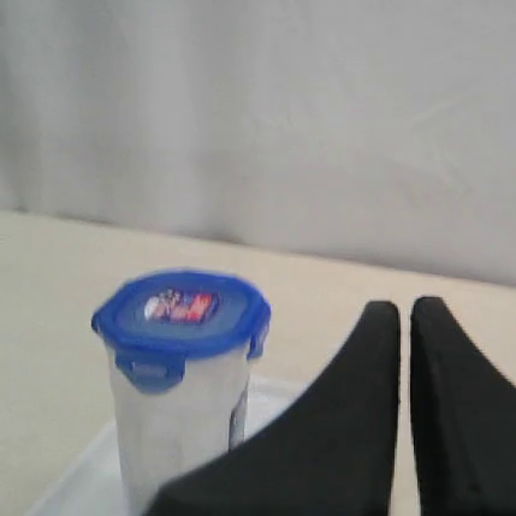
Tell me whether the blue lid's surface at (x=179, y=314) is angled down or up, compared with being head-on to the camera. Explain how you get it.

Normal (right, down, forward): [0.03, -0.88, -0.47]
Result: Up

